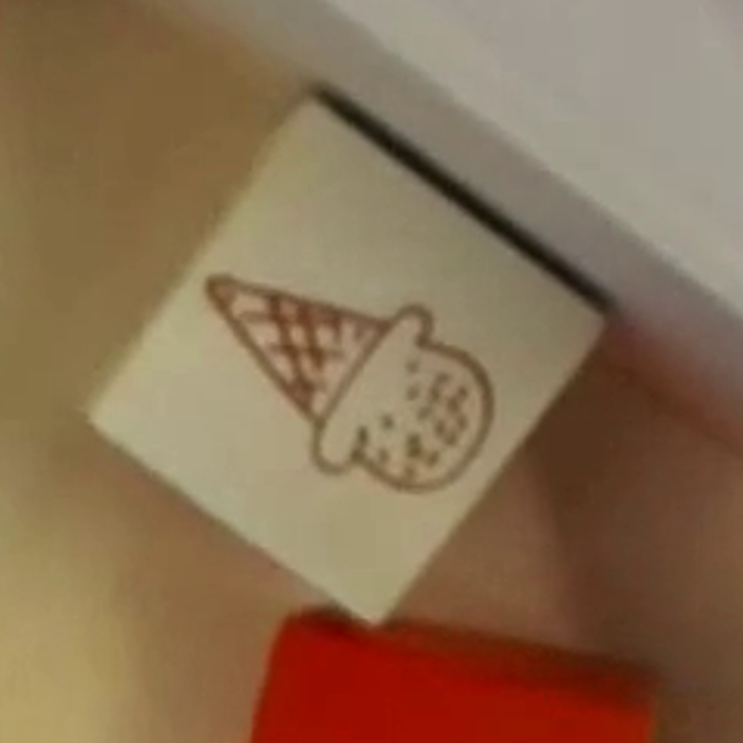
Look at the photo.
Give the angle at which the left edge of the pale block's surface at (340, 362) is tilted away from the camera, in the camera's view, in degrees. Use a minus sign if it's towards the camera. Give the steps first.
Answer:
Normal (right, down, forward): x=0.15, y=0.10, z=-0.98
Result: -8
